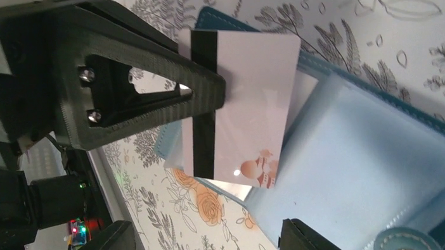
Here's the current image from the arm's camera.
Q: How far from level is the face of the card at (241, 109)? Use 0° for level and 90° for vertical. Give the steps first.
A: Normal (right, down, forward): x=-0.16, y=0.44, z=-0.88
Up: x=-0.67, y=0.04, z=-0.74
Result: 39 degrees
